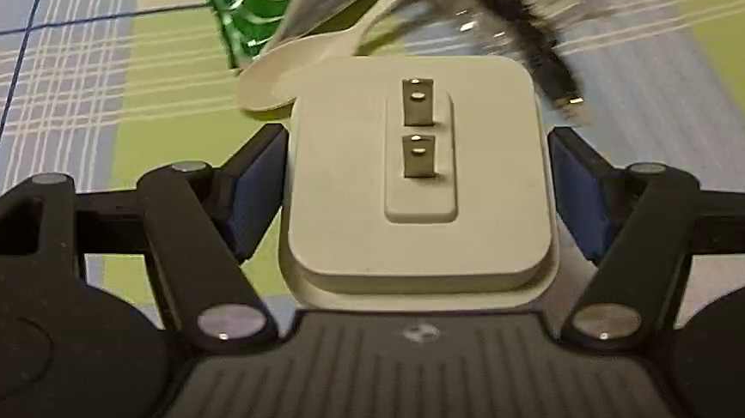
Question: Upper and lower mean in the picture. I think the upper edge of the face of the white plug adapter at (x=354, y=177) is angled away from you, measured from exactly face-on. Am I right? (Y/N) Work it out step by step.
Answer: Normal (right, down, forward): [-0.07, -0.51, -0.86]
Result: Y

